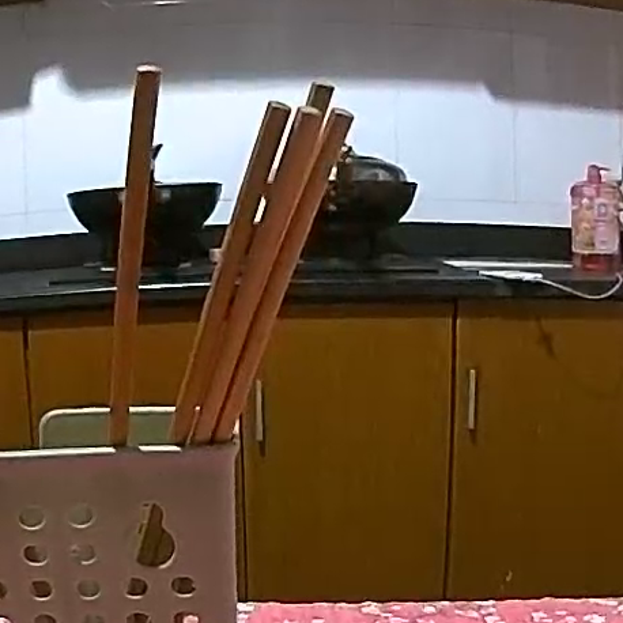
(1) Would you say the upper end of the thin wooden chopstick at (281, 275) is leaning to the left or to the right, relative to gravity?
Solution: to the right
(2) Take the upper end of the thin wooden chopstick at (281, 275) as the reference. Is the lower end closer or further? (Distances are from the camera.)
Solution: further
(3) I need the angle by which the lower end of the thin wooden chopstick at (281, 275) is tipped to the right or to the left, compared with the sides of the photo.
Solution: 20° to the left
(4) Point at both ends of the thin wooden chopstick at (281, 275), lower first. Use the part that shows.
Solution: (220, 443) and (343, 110)
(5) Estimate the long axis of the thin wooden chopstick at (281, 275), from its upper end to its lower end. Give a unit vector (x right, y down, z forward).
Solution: x=-0.33, y=0.85, z=0.41
